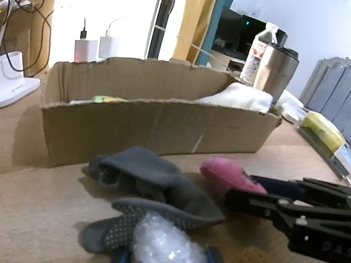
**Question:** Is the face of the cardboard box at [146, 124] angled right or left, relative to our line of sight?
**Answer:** Right.

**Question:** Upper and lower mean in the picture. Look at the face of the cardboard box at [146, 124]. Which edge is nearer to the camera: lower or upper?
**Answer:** Upper.

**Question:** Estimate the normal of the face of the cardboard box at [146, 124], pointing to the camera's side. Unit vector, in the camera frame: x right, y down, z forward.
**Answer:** (0.31, 0.68, -0.66)

